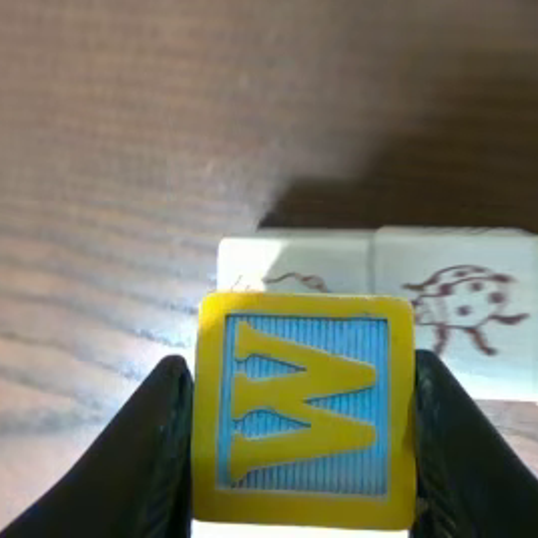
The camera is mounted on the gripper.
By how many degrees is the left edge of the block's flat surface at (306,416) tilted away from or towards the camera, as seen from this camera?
away from the camera by 1 degree
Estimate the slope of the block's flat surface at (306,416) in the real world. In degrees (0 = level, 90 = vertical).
18 degrees
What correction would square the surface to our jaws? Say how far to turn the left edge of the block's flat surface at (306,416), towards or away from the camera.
turn it towards the camera by 2 degrees
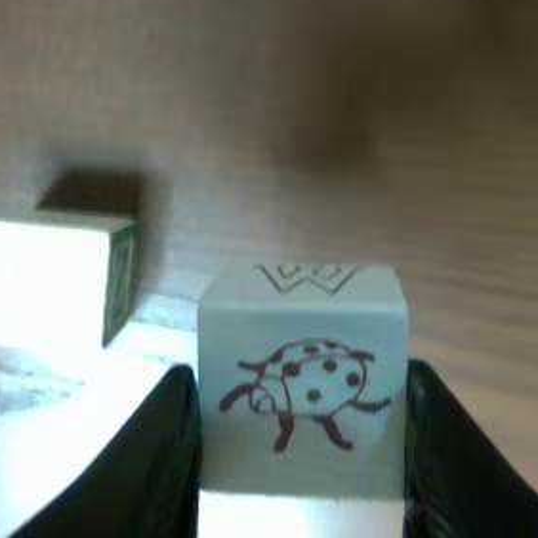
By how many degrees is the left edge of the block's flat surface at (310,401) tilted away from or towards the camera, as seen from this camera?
away from the camera by 1 degree
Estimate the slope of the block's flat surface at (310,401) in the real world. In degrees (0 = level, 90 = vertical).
6 degrees
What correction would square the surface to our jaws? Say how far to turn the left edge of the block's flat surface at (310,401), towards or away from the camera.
turn it towards the camera by 3 degrees
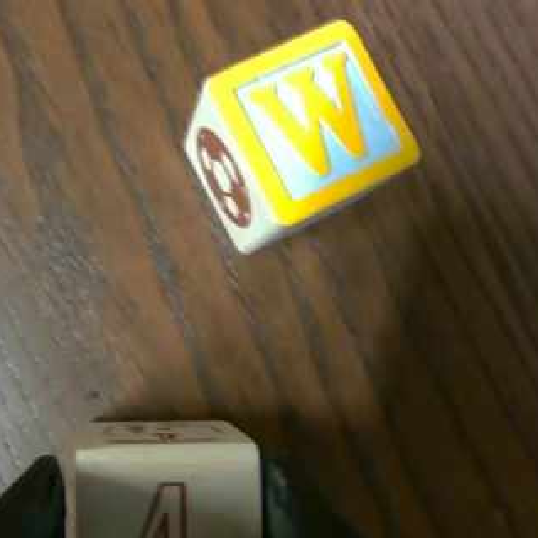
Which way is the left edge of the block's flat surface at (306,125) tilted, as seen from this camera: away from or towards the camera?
towards the camera
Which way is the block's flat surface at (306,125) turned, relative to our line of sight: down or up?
up
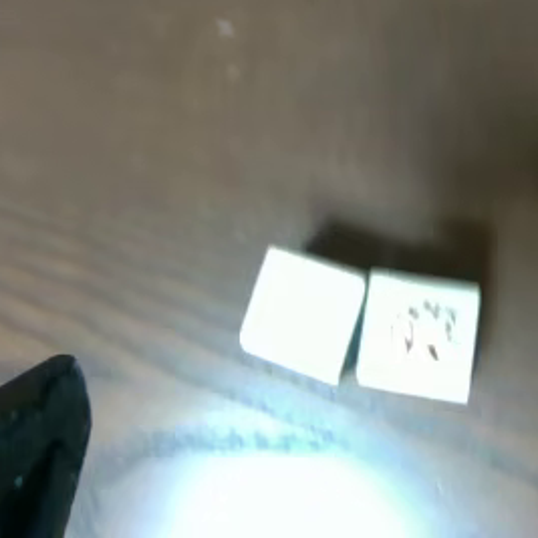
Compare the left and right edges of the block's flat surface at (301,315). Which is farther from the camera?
the left edge
